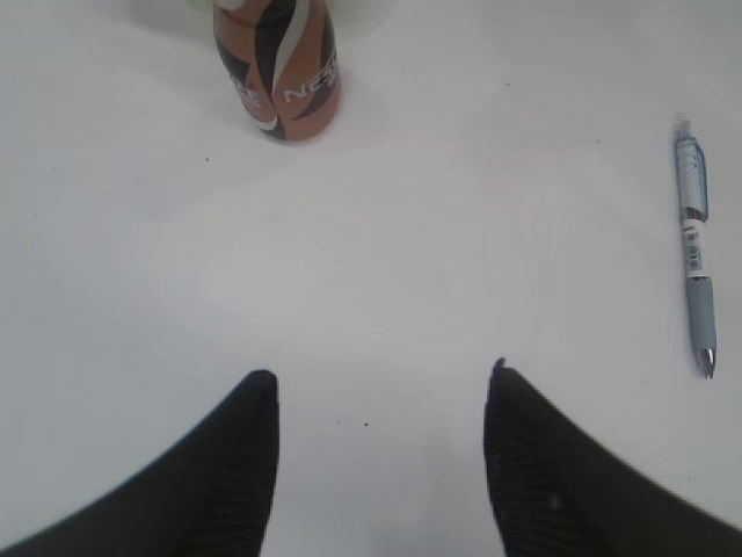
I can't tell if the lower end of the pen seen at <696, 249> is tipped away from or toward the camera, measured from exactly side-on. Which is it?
Toward.
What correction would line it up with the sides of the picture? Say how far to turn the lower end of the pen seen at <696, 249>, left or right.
Turn it 4° left.
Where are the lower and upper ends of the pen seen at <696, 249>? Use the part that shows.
<705, 378> and <687, 120>
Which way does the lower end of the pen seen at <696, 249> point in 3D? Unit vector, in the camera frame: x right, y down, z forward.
[-0.04, 0.99, -0.16]
